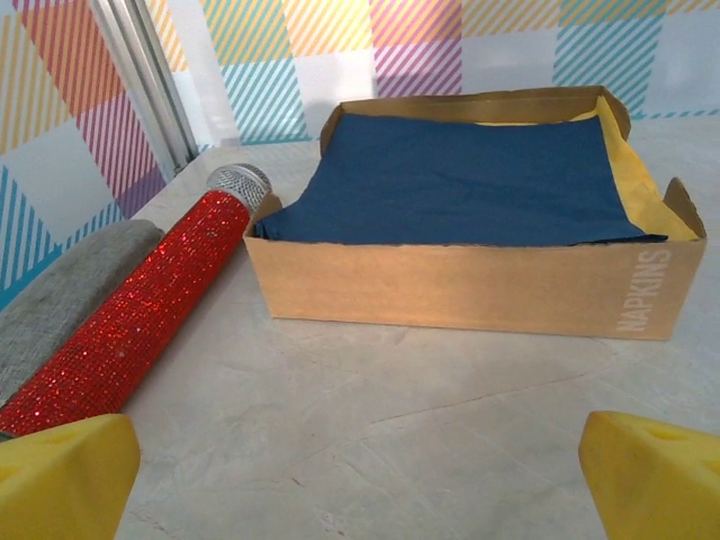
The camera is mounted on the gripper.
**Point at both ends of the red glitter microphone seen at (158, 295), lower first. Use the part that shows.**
(29, 447) and (263, 172)

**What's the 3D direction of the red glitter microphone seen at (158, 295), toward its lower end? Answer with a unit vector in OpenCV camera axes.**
(-0.26, 0.64, -0.72)

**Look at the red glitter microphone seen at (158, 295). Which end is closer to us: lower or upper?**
The lower end.

